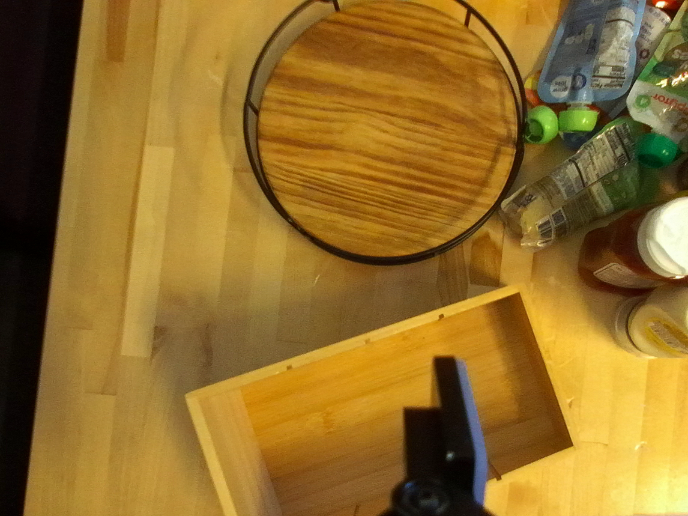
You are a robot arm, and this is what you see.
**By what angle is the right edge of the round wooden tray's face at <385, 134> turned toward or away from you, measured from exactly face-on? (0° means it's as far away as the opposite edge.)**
2 degrees toward me

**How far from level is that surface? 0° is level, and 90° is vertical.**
0 degrees

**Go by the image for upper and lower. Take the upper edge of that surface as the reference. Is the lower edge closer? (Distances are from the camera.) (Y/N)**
Y

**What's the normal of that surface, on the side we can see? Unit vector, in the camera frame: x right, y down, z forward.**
x=-0.09, y=-0.13, z=-0.99

